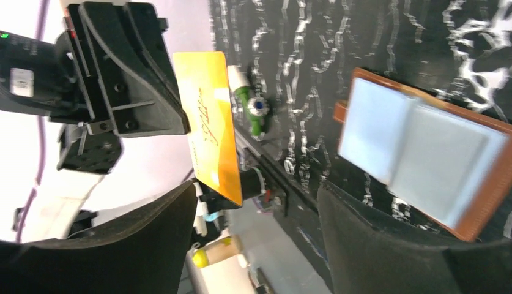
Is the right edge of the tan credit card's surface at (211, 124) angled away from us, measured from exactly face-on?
Nope.
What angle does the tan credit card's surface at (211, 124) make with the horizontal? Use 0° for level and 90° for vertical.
21 degrees.
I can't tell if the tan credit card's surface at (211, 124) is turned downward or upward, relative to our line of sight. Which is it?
Downward.
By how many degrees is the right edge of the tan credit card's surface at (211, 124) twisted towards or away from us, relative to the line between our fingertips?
44 degrees towards us.
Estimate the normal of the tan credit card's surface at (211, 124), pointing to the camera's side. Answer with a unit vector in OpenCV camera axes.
(-0.69, 0.33, -0.65)
